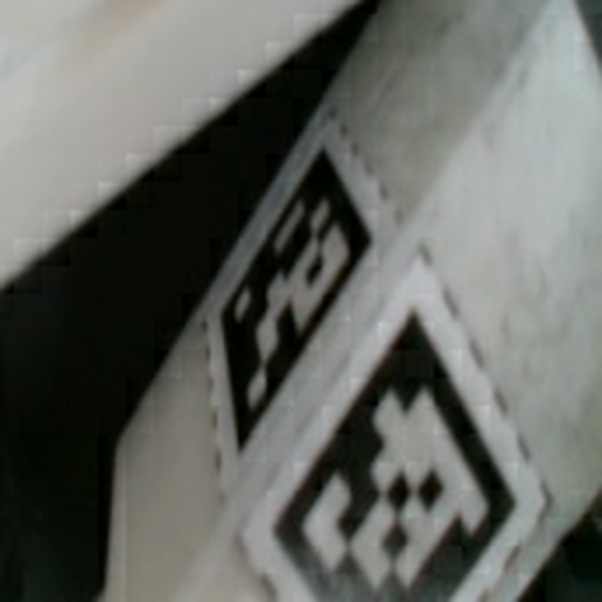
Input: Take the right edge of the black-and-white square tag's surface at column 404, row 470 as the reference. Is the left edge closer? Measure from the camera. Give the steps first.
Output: Normal (right, down, forward): [0.23, 0.41, -0.88]
Result: yes
